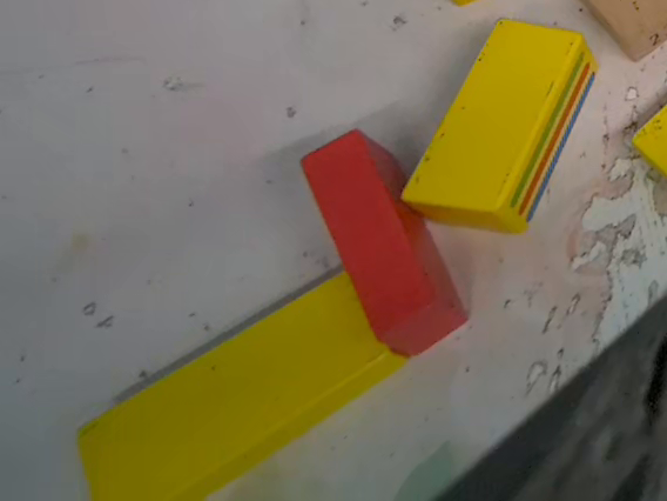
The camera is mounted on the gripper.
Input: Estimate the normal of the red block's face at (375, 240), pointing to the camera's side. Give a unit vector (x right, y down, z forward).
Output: x=-0.39, y=-0.24, z=-0.89
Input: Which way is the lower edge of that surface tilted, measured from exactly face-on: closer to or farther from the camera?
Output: Closer to the camera
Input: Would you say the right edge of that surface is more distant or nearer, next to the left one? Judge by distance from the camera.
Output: Nearer
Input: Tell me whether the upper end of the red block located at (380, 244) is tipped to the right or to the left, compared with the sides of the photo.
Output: To the left
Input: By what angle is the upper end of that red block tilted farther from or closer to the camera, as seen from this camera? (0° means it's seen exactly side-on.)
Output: Farther from the camera by 22°
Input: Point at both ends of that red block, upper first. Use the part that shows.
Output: (331, 141) and (429, 347)
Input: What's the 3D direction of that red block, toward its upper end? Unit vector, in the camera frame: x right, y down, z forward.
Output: x=-0.40, y=-0.83, z=0.38
